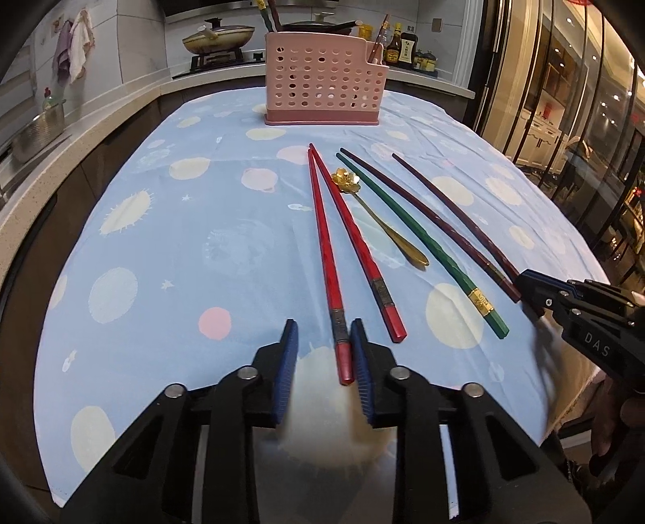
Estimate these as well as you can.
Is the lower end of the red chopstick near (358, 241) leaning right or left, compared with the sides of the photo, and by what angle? 25° right
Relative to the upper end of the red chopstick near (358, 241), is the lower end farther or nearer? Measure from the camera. Nearer
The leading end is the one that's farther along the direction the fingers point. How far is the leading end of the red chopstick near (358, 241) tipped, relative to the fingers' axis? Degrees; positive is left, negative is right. 16
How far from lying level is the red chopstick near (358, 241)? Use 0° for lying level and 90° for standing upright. 1°
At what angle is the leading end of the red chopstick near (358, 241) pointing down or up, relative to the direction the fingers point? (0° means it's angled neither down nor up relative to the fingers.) 35° up
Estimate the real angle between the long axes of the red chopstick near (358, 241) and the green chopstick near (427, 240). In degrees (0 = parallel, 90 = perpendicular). 12°
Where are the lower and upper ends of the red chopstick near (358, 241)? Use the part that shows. (401, 341) and (309, 143)
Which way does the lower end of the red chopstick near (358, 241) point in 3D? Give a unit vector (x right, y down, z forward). x=0.23, y=0.75, z=-0.62
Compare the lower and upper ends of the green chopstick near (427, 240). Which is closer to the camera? Lower
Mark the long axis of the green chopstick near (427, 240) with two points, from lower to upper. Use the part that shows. (505, 336) and (336, 153)
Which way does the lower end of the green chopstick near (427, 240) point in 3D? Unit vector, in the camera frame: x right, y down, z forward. x=0.42, y=0.71, z=-0.57
